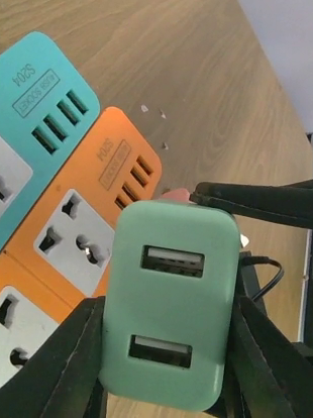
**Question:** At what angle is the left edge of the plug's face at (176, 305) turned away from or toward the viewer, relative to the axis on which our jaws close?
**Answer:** Away from the viewer by 5°.

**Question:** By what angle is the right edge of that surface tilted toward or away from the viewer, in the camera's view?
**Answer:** Toward the viewer by 3°.

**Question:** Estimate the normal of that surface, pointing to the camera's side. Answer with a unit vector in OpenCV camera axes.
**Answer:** (-0.10, -0.04, -0.99)

